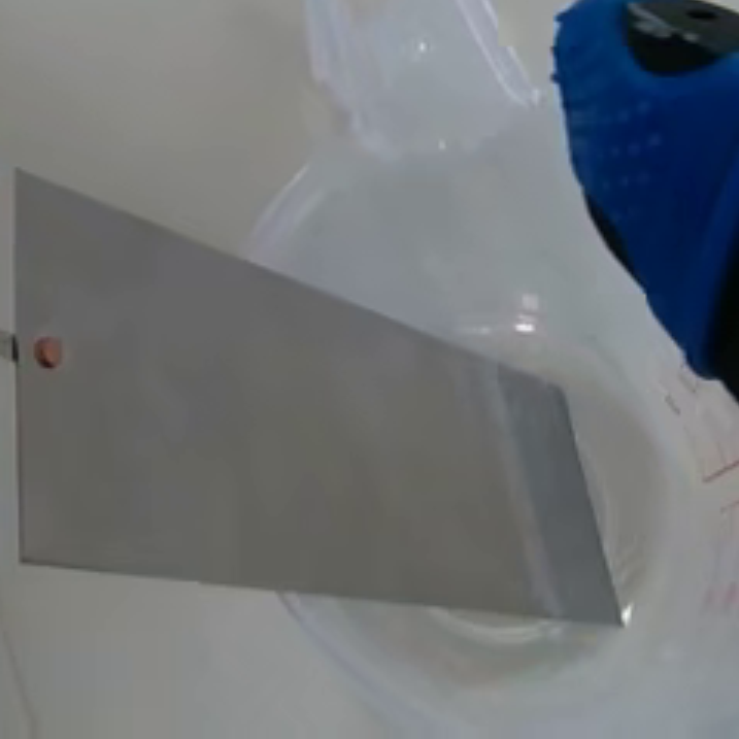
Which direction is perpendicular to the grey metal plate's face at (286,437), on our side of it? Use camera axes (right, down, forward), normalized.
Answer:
(0.84, -0.30, -0.46)
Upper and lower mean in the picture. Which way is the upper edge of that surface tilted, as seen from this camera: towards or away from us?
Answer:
away
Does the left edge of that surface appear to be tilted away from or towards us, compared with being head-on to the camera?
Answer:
towards
